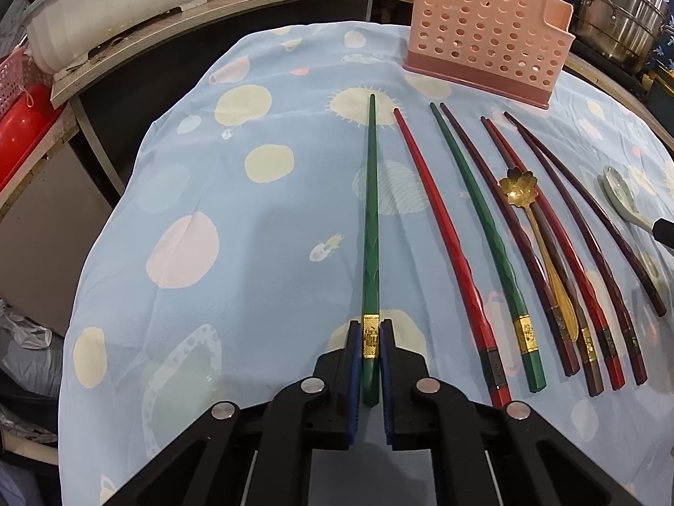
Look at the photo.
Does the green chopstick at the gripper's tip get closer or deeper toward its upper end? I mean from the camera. Deeper.
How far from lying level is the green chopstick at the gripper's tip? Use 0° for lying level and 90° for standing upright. 2°.
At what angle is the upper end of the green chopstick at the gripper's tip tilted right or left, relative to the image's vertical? 0°.
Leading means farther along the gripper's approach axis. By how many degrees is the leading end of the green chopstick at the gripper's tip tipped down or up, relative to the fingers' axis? 41° up.
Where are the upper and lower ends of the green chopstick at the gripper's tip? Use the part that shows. 372,94 and 369,406
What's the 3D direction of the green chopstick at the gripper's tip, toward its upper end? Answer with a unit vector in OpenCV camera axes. x=0.07, y=-0.83, z=0.56
